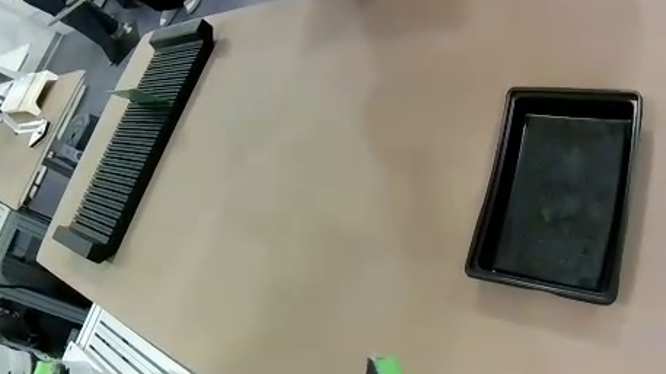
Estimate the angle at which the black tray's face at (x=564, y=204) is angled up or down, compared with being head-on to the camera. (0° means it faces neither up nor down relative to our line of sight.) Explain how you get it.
Normal (right, down, forward): x=-0.55, y=-0.43, z=-0.72
Result: up by 25 deg
